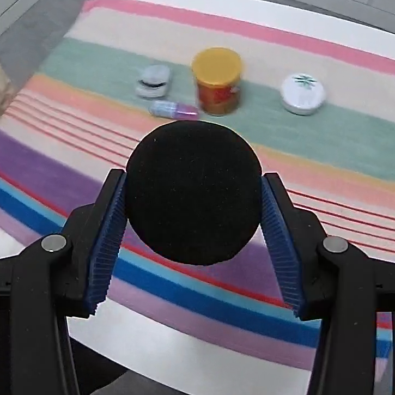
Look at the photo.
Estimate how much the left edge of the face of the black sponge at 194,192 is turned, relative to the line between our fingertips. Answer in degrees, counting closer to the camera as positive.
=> 0
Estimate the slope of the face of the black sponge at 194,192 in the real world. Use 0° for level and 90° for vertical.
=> 17°
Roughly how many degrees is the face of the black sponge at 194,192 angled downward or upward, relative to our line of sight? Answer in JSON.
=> {"direction": "up", "degrees": 5}
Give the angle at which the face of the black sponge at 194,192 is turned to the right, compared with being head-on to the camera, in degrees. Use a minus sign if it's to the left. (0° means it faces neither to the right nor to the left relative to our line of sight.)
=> 1
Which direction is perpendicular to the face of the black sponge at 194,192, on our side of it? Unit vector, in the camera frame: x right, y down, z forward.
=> x=0.03, y=-0.06, z=-1.00
